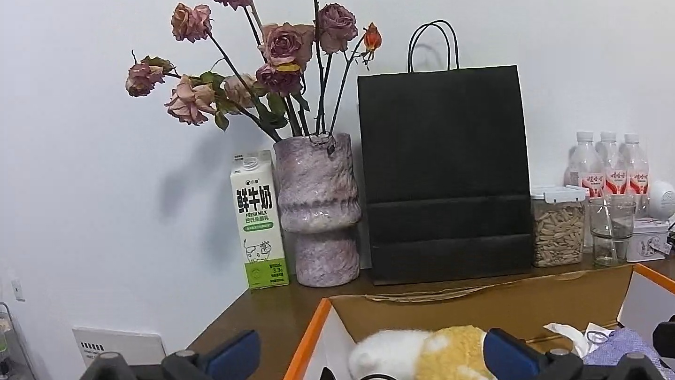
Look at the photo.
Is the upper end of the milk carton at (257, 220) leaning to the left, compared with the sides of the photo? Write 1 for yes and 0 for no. 1
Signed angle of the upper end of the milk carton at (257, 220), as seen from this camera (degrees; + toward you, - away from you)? 6
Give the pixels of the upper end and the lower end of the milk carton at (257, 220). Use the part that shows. (249, 152) and (269, 287)
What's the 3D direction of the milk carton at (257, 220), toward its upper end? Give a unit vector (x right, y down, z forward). [-0.12, -0.99, -0.04]
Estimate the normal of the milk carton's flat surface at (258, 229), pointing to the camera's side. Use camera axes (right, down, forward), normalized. [0.06, 0.04, -1.00]
